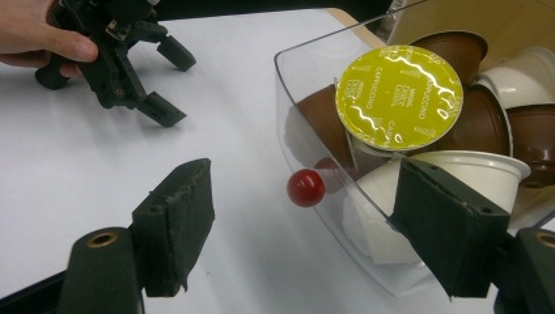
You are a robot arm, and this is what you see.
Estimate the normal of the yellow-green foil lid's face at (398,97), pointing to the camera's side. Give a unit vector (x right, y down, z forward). (-0.20, -0.30, -0.93)
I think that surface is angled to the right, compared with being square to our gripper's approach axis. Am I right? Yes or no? No
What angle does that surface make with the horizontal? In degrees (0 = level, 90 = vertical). 30 degrees
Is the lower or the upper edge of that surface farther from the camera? The upper edge
